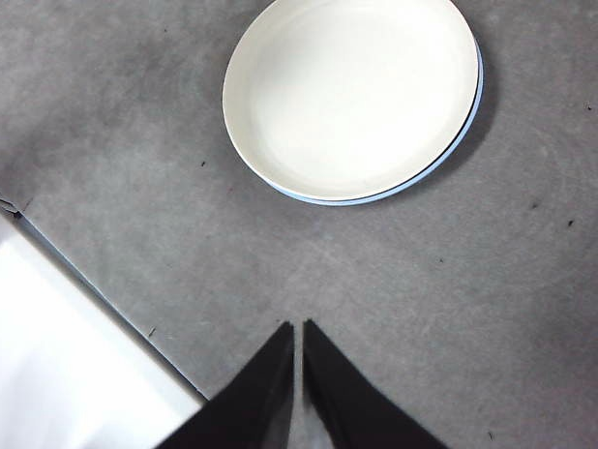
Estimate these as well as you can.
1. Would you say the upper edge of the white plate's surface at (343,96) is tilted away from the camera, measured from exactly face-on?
Yes.
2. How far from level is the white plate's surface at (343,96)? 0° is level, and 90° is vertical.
1 deg.
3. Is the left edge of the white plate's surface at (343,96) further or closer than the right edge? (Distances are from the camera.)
Further.
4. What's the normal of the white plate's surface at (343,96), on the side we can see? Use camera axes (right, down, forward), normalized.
[-0.32, -0.32, -0.89]
